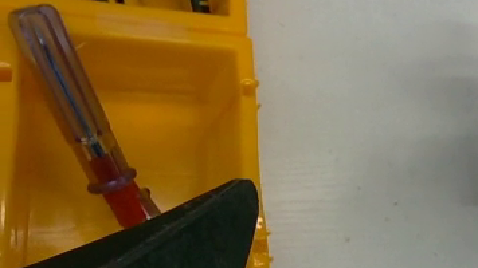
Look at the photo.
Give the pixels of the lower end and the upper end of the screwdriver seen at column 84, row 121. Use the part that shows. column 135, row 225 and column 28, row 7
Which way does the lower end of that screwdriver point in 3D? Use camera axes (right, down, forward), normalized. x=0.30, y=0.89, z=0.34
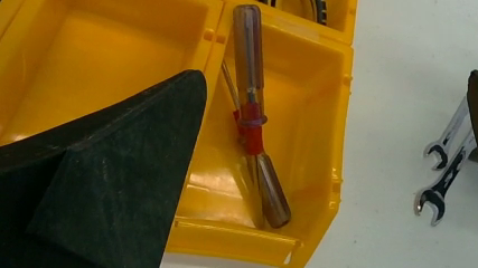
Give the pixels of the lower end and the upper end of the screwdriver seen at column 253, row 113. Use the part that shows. column 269, row 229 and column 239, row 5
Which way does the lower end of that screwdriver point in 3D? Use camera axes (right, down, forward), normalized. x=0.15, y=0.91, z=0.39
